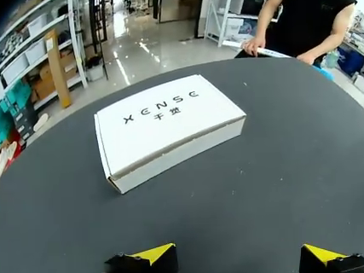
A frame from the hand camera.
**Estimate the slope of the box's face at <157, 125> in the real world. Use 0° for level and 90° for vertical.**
1°.

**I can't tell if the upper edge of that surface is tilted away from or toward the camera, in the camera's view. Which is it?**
Away from the camera.

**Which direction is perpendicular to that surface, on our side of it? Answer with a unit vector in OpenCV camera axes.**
x=-0.06, y=-0.67, z=-0.74

